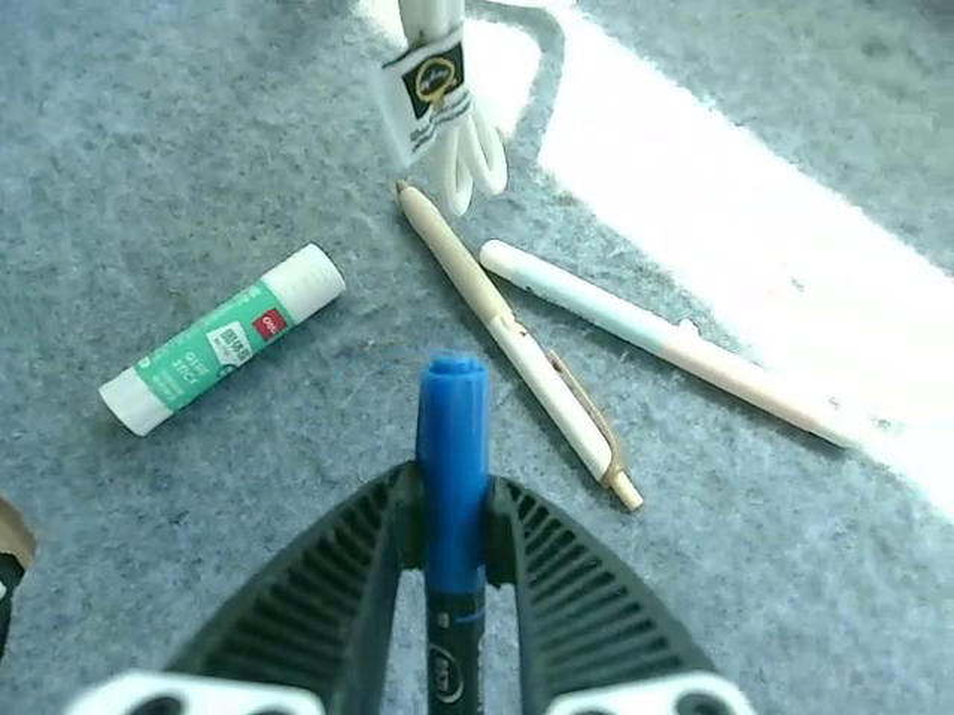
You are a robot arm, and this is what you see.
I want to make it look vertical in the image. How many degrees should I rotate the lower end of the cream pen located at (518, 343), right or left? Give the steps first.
Ends: lower (640, 505); upper (397, 183)
Result: Turn it 37° left
